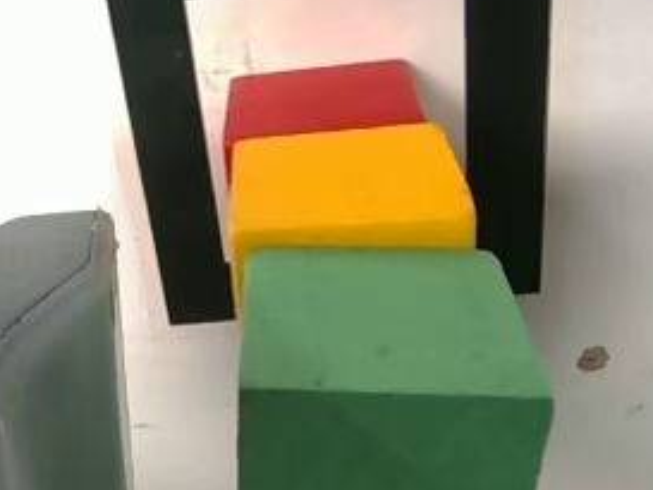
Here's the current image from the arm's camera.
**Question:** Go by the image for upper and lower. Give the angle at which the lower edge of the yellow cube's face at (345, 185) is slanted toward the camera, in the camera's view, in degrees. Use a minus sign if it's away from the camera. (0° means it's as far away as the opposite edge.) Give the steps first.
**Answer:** Normal (right, down, forward): (-0.03, -0.86, -0.51)
Result: 63

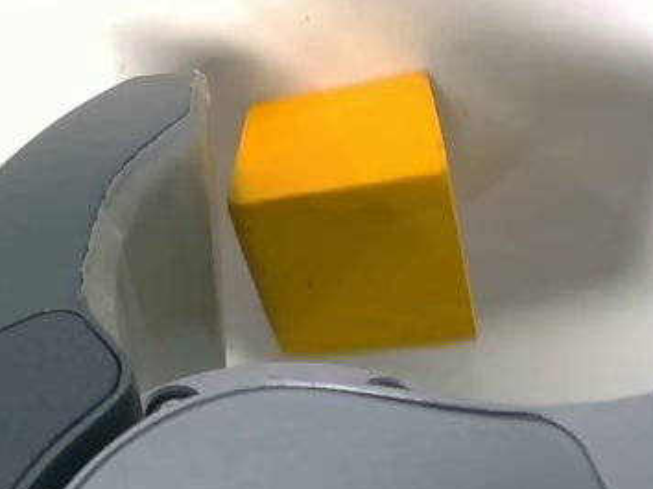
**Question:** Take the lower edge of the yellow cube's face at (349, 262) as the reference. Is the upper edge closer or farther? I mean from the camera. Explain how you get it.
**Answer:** Normal (right, down, forward): (0.02, 0.57, -0.82)
Result: closer

